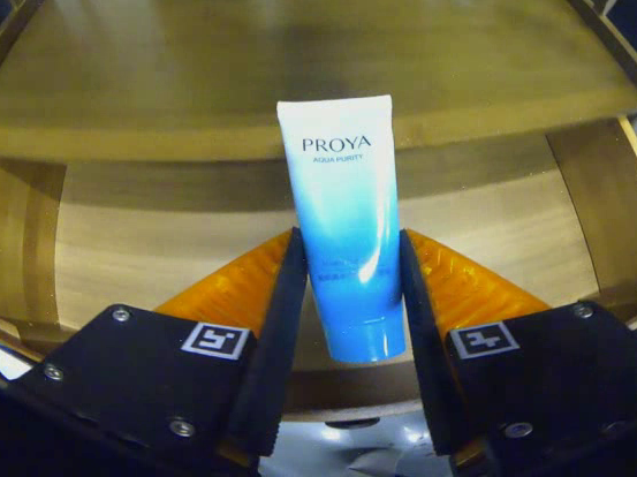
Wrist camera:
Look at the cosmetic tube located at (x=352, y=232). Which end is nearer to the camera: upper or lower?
Upper.
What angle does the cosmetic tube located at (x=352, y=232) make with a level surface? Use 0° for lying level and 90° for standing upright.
29 deg.
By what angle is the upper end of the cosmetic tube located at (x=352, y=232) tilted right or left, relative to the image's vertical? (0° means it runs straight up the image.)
Left by 7 deg.
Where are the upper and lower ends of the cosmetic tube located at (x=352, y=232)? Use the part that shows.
(x=336, y=97) and (x=370, y=364)
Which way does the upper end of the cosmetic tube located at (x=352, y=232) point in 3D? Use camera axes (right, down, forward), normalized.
[-0.11, -0.94, -0.32]
